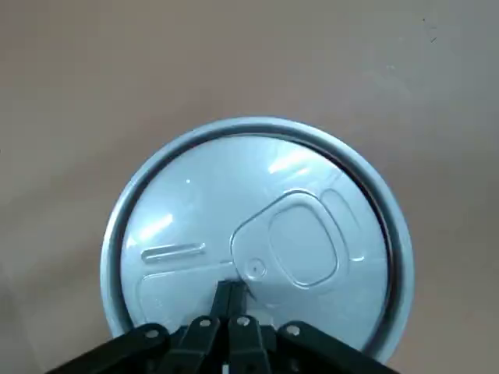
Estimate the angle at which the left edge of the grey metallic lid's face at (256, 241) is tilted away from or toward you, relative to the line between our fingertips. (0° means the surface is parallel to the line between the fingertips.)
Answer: Away from me by 5°.
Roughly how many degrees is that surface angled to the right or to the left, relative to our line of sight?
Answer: To the left by 4°.
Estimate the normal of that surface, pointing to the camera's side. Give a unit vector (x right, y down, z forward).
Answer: [-0.09, -0.08, -0.99]
